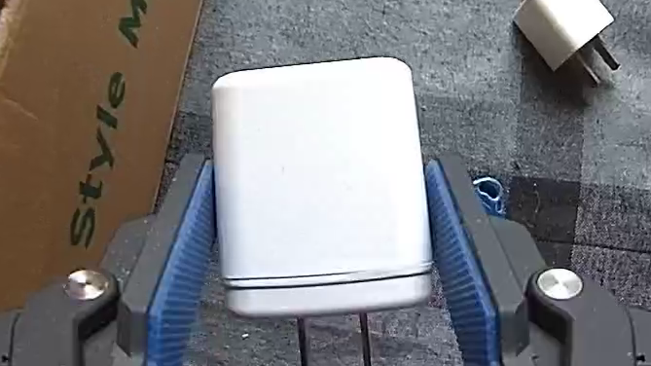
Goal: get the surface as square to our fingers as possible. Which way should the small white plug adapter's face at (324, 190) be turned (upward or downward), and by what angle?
turn it 37 degrees downward

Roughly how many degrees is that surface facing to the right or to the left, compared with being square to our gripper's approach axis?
6 degrees to the left

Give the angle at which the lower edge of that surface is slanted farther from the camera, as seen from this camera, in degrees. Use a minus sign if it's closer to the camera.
-6

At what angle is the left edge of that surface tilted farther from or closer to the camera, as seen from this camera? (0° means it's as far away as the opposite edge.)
4 degrees farther from the camera

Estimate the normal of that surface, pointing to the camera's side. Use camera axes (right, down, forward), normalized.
(-0.07, -0.11, -0.99)

